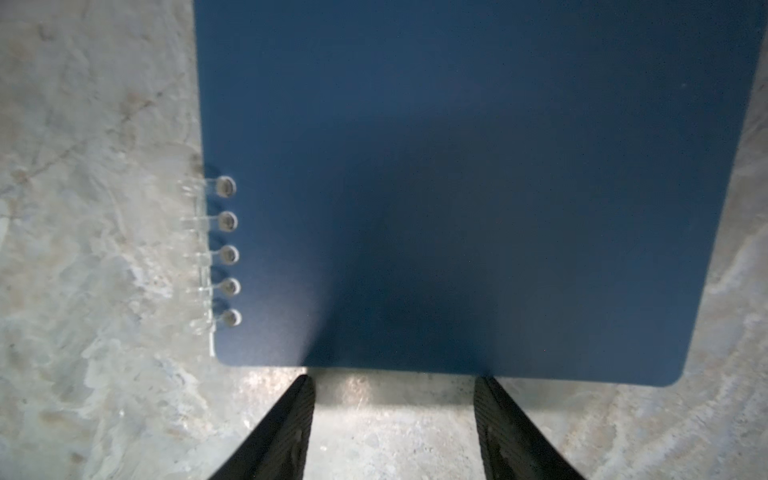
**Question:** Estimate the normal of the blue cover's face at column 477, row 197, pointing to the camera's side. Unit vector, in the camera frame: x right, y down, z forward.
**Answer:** [-0.02, 0.17, -0.99]

